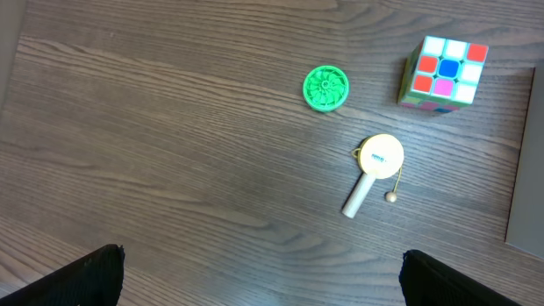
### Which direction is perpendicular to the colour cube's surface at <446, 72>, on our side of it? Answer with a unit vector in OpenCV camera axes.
(-0.17, -0.05, -0.98)

